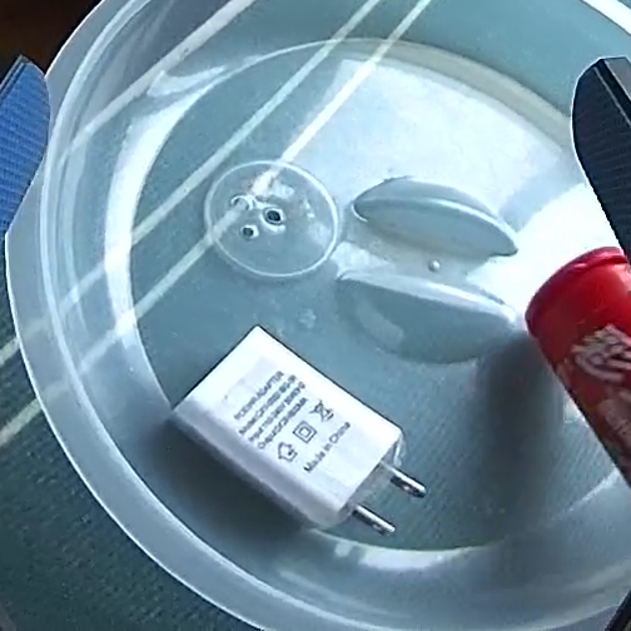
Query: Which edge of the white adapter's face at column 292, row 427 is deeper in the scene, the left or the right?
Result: the right edge
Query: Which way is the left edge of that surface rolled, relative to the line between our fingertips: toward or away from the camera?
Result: toward the camera
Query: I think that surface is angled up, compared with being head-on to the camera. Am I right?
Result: yes
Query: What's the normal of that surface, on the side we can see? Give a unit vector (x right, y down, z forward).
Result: [0.29, -0.33, -0.90]
